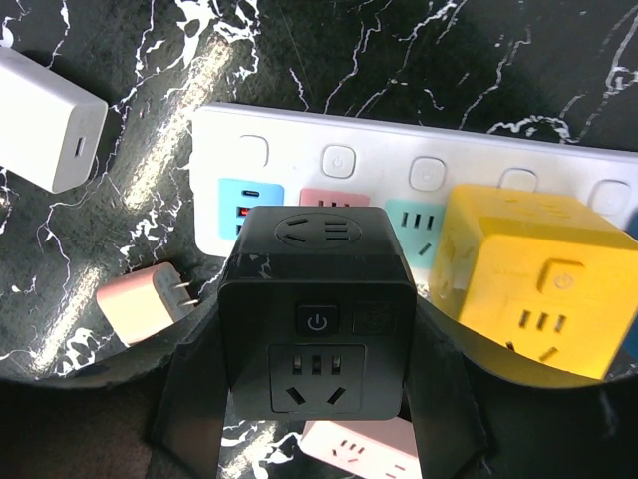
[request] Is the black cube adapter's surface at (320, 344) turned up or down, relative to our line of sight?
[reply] down
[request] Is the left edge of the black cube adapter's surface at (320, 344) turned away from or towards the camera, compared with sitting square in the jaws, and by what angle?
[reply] towards by 1°
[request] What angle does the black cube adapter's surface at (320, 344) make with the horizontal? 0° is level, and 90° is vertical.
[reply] 7°
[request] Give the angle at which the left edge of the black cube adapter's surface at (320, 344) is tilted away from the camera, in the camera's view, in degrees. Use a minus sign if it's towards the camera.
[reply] 0
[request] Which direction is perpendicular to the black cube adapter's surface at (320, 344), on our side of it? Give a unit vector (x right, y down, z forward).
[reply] [0.00, 0.36, -0.93]
